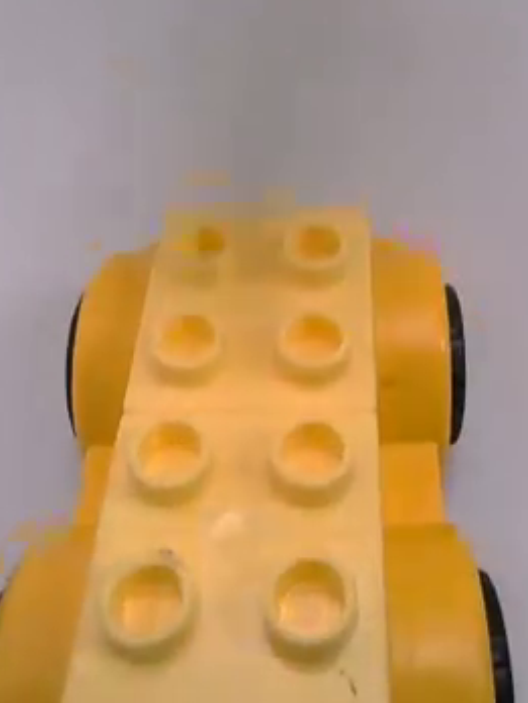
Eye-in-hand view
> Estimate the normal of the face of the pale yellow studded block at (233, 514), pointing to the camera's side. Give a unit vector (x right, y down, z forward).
(-0.05, -0.59, -0.81)
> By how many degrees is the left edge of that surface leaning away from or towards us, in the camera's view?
Away from us by 5 deg
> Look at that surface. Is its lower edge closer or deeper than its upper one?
Closer
